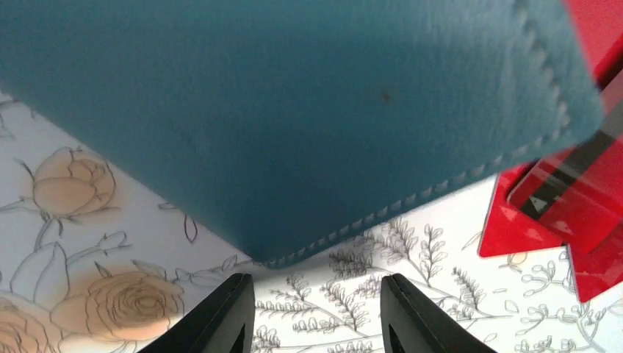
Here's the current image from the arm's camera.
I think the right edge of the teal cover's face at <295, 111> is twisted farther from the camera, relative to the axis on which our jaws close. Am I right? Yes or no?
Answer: yes
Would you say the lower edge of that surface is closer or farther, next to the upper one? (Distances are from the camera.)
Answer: farther
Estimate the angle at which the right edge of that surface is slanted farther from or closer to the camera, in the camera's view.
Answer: farther by 7 degrees
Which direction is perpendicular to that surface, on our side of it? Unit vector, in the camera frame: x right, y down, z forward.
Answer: x=0.17, y=0.41, z=-0.89
